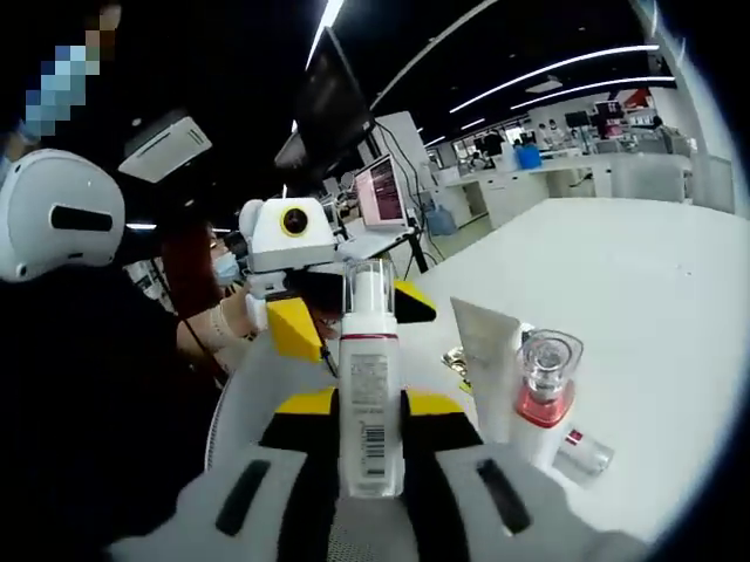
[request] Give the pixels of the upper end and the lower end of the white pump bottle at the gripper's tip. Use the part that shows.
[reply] <367, 260> and <372, 499>
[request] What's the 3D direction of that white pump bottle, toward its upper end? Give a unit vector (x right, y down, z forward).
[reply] (-0.02, -0.94, 0.35)
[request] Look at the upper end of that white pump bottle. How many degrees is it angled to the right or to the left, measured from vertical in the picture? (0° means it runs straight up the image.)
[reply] Left by 1°
